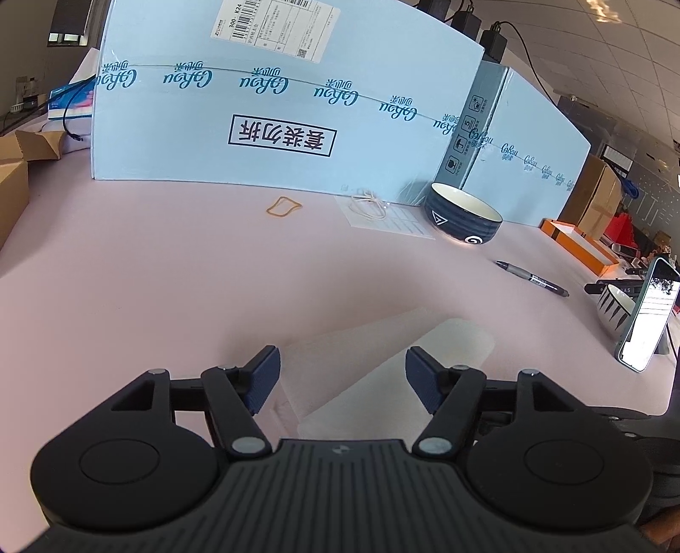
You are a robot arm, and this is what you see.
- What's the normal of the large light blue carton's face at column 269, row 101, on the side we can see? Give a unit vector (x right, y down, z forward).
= [0.33, 0.62, -0.72]
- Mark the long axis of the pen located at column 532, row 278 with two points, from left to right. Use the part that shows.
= column 495, row 261 and column 568, row 295
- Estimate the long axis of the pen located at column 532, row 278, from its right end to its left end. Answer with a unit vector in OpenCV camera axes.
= [-0.94, -0.33, 0.03]
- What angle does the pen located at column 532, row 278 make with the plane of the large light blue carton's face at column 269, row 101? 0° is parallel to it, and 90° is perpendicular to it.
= 33°.
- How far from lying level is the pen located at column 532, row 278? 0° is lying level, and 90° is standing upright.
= 1°.
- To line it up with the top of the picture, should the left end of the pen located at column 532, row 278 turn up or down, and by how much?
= Turn it down by 24°.
